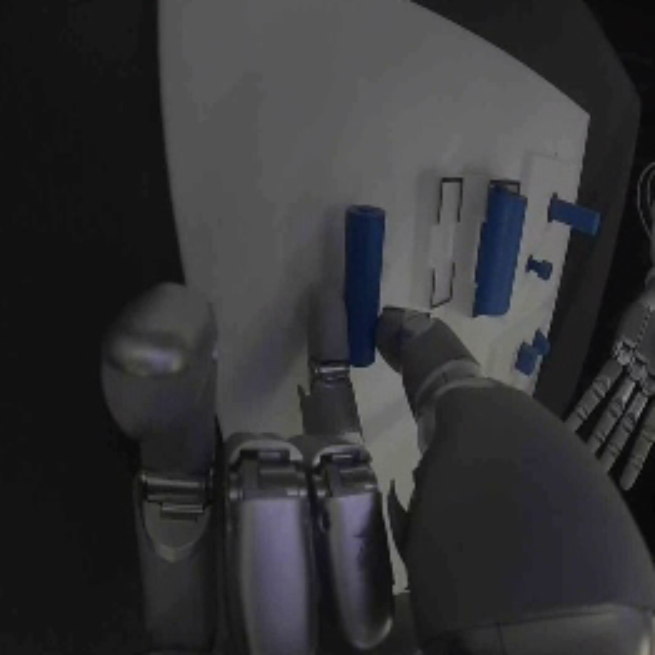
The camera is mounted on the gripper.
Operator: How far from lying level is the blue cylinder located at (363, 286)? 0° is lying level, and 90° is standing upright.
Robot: 1°.
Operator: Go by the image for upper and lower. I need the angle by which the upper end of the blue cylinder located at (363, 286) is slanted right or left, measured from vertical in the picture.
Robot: 1° right.
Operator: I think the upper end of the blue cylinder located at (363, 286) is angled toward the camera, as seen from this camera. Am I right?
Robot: Yes.
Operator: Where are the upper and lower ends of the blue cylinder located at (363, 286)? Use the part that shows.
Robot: (364, 206) and (362, 366)
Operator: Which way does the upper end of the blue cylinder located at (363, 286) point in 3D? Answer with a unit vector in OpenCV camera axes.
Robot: (-0.04, -0.91, -0.42)
